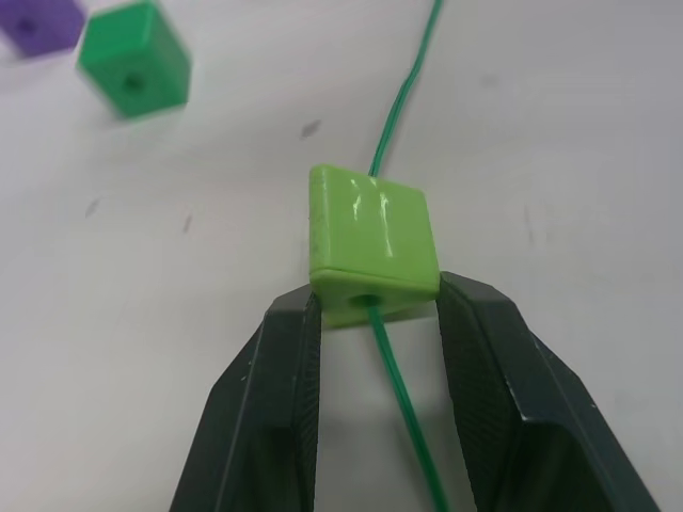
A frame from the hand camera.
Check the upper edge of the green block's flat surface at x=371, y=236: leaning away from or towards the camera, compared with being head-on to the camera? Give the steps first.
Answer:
Normal (right, down, forward): x=0.36, y=-0.49, z=-0.80
Result: Away
